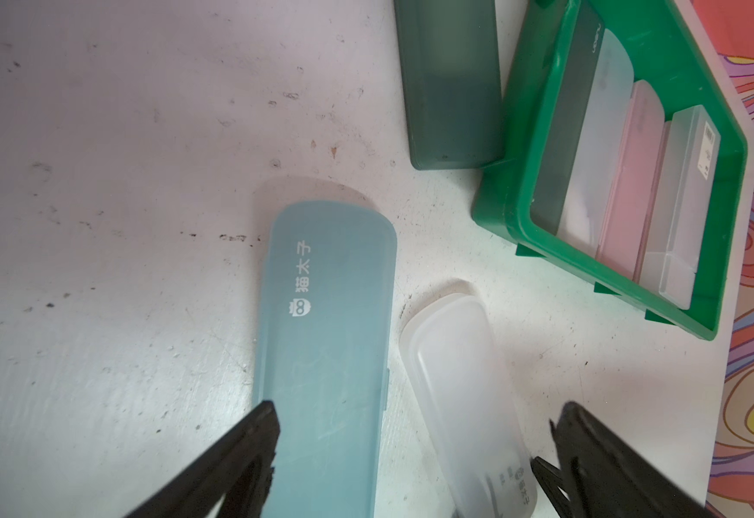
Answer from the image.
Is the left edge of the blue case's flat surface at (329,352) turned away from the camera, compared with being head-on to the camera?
no
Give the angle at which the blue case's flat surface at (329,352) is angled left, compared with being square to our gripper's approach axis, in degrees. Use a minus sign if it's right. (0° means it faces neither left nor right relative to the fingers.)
-29
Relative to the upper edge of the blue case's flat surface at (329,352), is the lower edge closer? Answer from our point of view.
no
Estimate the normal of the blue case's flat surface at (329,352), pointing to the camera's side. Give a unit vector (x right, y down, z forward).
(0.34, 0.10, -0.93)
